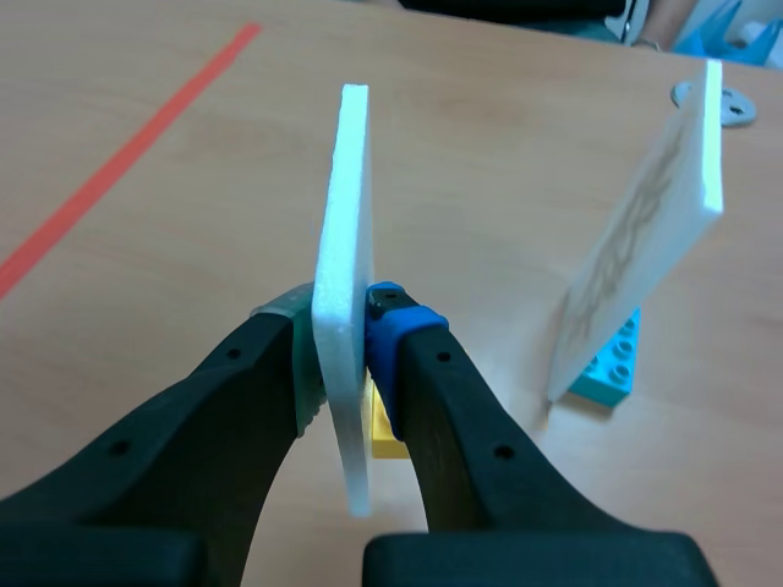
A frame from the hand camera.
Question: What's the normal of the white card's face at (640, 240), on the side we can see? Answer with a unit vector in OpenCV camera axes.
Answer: (-0.93, -0.33, 0.18)

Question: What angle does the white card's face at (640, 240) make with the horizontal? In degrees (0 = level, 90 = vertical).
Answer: 89°

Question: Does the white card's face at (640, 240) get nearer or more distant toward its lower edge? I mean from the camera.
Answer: nearer

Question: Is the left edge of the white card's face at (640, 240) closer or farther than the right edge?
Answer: farther

